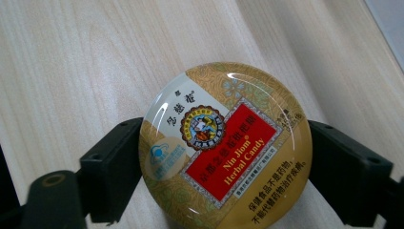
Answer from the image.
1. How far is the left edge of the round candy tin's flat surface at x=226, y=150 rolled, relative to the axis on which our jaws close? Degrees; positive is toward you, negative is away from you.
-2
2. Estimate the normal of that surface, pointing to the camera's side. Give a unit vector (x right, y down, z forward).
x=-0.03, y=-0.09, z=-1.00
